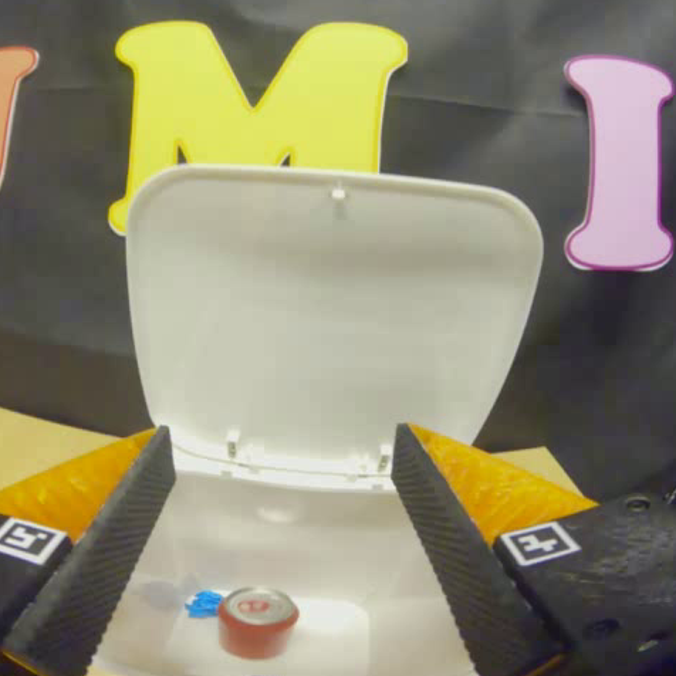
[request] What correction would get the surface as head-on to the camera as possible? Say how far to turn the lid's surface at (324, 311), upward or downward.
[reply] Turn it 28 degrees up.
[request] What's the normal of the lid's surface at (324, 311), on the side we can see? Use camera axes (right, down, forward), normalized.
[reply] (0.00, 0.52, -0.85)
